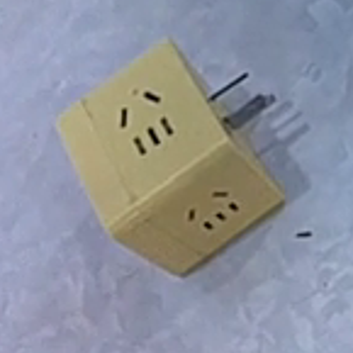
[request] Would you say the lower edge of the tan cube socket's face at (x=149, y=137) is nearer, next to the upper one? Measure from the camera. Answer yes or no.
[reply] yes
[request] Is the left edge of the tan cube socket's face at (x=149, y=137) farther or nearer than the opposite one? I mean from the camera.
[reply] farther
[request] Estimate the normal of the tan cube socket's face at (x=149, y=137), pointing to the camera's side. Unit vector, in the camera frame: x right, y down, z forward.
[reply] [-0.43, -0.33, -0.84]
